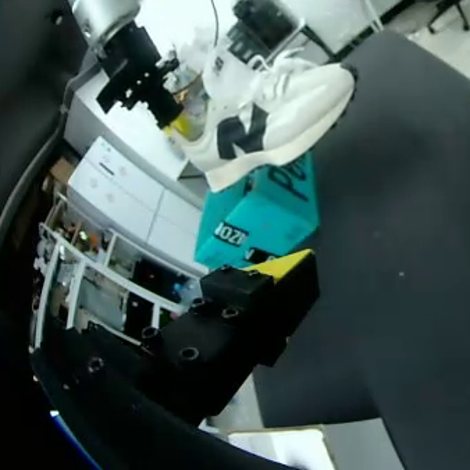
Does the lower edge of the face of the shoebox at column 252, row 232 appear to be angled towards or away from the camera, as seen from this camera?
Away.
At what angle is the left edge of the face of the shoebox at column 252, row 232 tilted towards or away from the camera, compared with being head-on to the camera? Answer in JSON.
{"direction": "away", "degrees": 4}
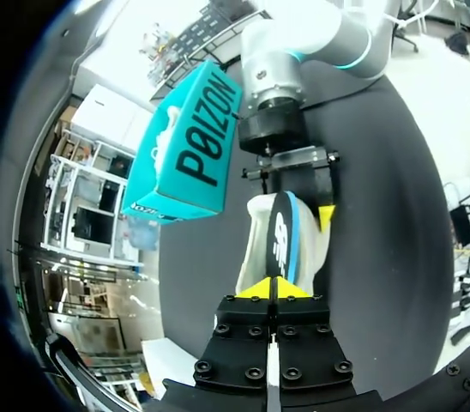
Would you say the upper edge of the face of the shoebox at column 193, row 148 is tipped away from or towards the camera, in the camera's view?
Away.
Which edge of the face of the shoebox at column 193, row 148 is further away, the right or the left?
The right edge.
